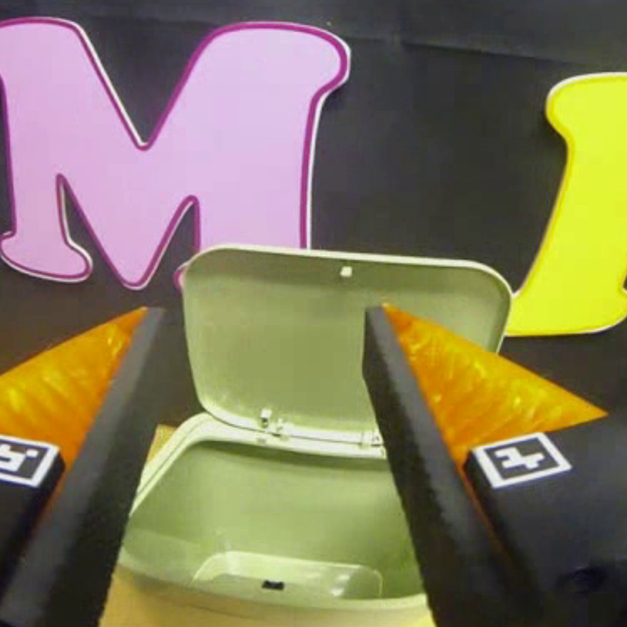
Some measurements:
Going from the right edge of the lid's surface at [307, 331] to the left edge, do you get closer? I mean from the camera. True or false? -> False
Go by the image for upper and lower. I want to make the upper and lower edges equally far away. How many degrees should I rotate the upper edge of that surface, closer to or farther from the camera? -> Turn it 39° farther from the camera
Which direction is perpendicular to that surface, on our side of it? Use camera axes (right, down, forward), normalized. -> (-0.16, 0.60, -0.79)
